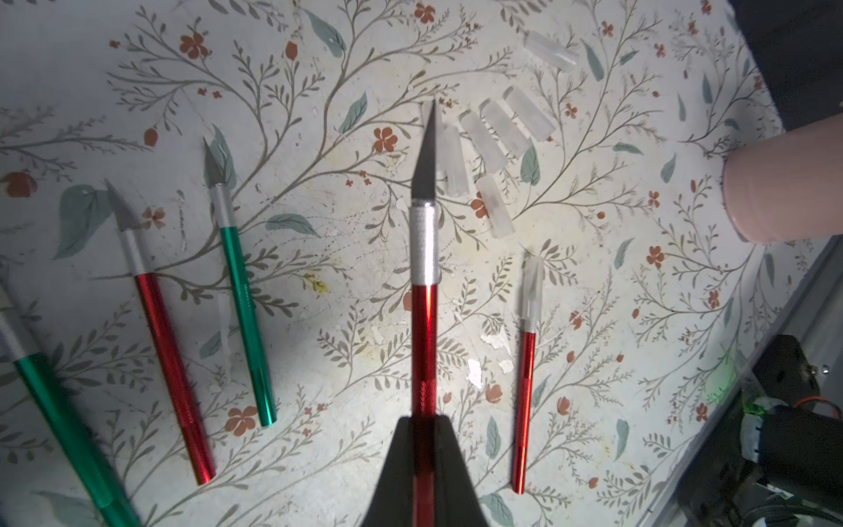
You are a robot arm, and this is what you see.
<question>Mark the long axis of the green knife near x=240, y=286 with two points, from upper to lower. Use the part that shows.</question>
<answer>x=209, y=141 and x=270, y=424</answer>
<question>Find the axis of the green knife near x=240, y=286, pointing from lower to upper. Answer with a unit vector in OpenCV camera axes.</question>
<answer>(-0.23, -0.97, 0.01)</answer>
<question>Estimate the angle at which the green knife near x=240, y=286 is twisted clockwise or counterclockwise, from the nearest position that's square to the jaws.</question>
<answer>15° counterclockwise</answer>
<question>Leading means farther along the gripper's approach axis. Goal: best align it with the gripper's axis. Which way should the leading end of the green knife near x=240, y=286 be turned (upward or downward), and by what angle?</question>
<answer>Turn it 63° downward</answer>
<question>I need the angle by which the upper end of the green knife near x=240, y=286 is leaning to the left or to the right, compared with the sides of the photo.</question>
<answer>12° to the left</answer>
